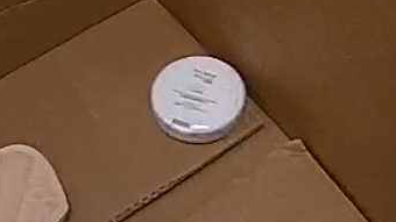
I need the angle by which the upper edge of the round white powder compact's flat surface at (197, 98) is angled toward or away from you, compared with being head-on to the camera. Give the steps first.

Normal (right, down, forward): [-0.06, -0.44, -0.90]
Result: 27° away

